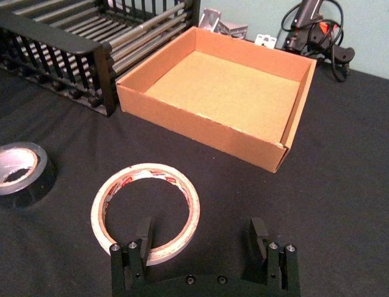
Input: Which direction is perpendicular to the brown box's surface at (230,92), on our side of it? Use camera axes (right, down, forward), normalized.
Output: x=0.07, y=-0.67, z=-0.74
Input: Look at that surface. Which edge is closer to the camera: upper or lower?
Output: the lower edge
